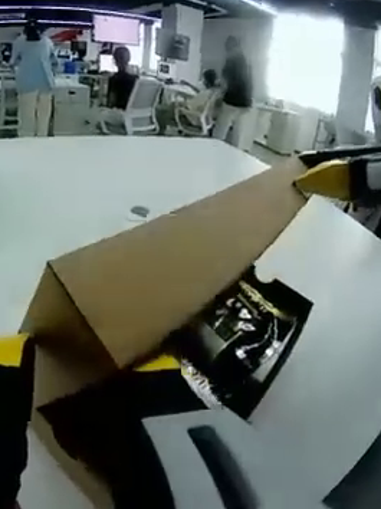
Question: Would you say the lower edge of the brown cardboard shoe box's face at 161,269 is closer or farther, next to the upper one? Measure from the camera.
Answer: Closer

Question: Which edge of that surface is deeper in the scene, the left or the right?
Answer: Right

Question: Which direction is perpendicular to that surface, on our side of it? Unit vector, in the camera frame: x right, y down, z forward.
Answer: [0.44, -0.64, -0.63]

